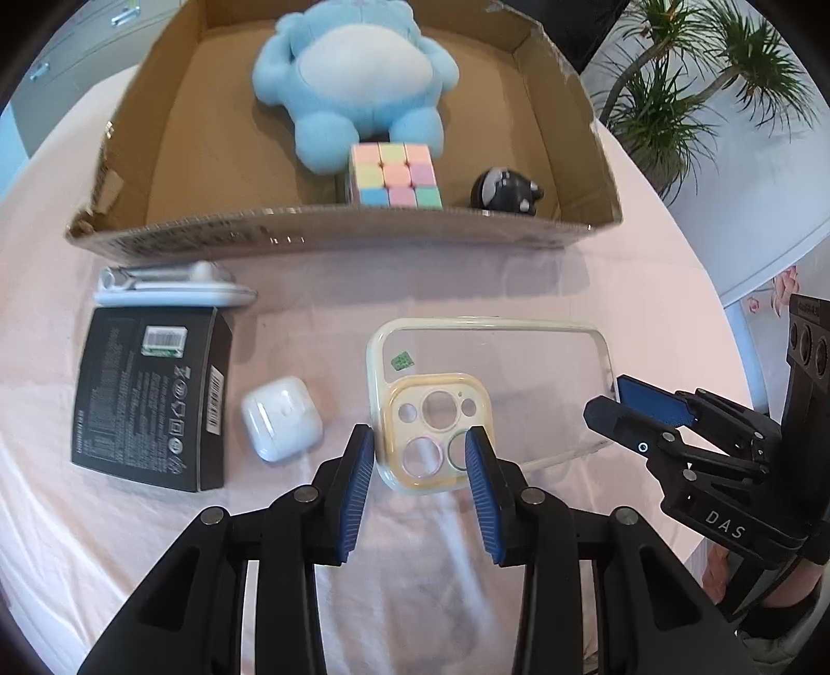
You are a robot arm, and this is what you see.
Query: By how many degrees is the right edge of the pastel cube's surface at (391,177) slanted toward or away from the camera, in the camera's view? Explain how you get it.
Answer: Normal (right, down, forward): [0.28, -0.14, -0.95]
Result: 15 degrees away
